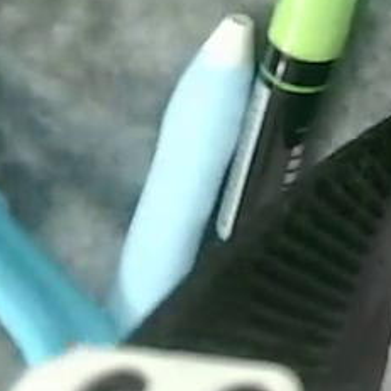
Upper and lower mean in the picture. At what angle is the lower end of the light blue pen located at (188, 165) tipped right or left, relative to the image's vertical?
left by 19 deg
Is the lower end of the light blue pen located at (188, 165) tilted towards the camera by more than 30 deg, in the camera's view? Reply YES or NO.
NO
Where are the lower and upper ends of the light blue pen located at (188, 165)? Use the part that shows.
(132, 334) and (239, 15)
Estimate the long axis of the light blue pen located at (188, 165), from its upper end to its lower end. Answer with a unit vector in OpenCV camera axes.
[-0.21, 0.73, 0.65]
